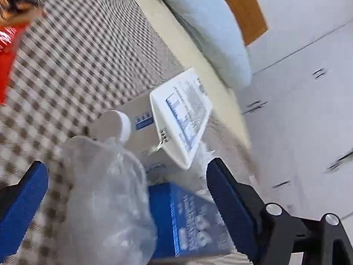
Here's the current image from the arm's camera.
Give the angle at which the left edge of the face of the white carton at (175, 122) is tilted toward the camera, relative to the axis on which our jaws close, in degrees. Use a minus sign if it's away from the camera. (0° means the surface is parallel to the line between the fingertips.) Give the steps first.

Normal (right, down, forward): x=0.86, y=-0.35, z=-0.38
Line between the fingertips: x=0.97, y=-0.01, z=0.23
Result: 49

